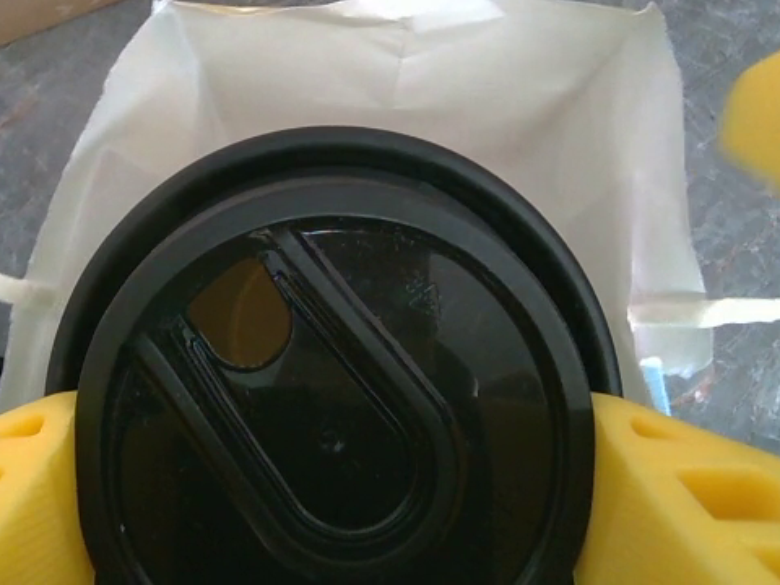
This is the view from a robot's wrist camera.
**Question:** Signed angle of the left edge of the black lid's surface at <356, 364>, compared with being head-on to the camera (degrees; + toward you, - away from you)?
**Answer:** 2

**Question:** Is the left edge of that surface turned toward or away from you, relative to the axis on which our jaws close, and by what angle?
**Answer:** 1 degree toward.

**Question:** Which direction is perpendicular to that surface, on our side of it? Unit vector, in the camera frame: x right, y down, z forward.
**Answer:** x=0.08, y=0.04, z=-1.00

